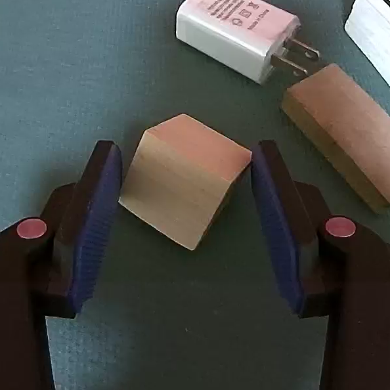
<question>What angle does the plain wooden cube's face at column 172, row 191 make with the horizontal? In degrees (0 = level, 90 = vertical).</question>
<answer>57 degrees</answer>
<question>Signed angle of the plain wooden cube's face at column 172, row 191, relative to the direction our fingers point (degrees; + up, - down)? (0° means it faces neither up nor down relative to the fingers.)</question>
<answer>6</answer>
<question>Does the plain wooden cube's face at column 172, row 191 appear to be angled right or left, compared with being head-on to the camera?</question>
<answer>left</answer>
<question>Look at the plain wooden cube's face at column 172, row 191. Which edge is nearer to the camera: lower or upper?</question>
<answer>upper</answer>
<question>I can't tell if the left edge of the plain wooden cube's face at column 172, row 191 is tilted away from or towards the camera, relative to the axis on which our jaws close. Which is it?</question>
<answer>away</answer>
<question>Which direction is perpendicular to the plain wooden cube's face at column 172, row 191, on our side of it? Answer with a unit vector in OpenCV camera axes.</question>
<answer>(-0.39, 0.46, -0.80)</answer>
